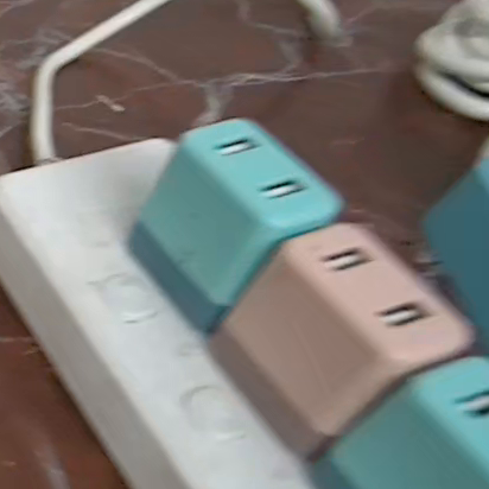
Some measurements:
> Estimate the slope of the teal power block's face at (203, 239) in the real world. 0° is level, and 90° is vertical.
90°
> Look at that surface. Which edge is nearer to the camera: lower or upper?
upper
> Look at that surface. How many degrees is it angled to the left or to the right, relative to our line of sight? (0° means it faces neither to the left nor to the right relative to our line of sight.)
left by 49°
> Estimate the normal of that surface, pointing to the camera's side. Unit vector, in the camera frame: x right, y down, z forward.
[-0.73, 0.18, -0.67]
